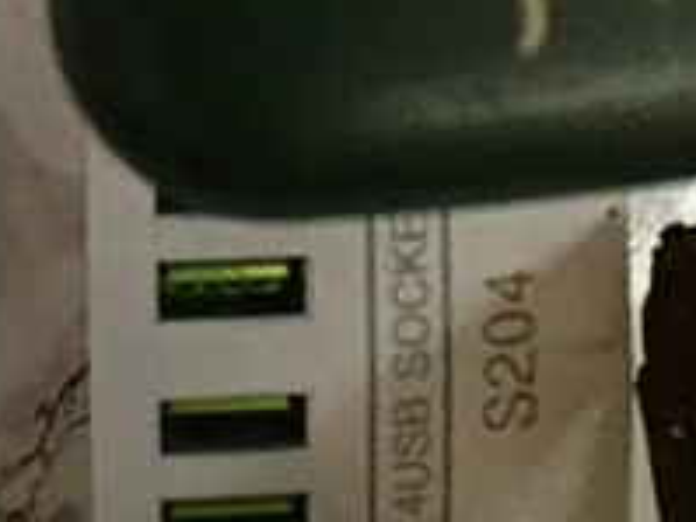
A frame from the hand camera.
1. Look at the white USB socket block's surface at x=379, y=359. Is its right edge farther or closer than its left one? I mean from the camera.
farther
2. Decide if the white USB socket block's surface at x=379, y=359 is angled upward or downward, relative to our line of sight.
down
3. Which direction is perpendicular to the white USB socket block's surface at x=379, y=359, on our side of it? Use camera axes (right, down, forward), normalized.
x=0.17, y=0.13, z=-0.98
